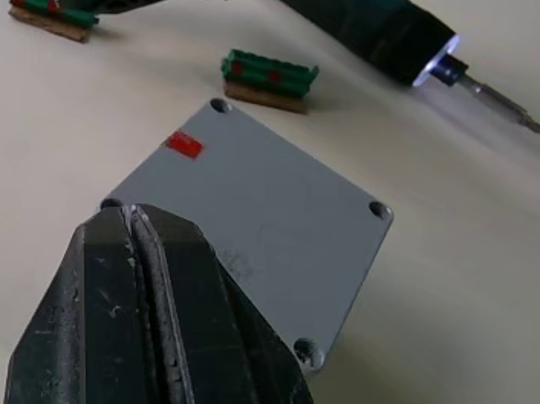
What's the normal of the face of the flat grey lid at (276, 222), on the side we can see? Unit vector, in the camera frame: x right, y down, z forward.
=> (0.43, -0.62, -0.66)
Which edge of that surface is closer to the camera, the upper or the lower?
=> lower
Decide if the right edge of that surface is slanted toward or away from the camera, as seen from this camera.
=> away
